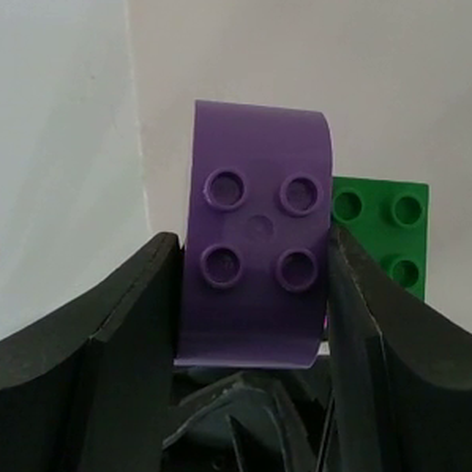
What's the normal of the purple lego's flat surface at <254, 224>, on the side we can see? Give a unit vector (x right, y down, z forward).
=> [-0.05, -0.20, -0.98]
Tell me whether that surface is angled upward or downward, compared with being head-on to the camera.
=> upward
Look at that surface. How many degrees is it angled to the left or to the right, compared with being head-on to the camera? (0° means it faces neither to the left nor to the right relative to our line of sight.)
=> to the left by 1°
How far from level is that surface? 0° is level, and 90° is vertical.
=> 79°
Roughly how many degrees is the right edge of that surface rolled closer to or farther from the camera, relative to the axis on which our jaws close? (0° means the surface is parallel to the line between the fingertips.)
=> farther from the camera by 1°
